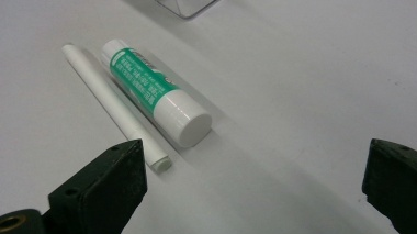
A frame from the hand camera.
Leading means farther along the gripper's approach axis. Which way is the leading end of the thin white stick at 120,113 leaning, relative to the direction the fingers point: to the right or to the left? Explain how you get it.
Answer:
Ends: upper 65,45; lower 166,169
Axis, lower to upper (right, down, forward): x=-0.63, y=-0.58, z=0.52
Fingers: x=0.09, y=-0.24, z=0.97
Result: Left
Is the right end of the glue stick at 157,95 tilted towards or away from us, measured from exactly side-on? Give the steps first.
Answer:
Ends: right 201,138; left 105,44
Axis, left to right (right, down, forward): x=0.65, y=0.59, z=-0.47
Result: Towards
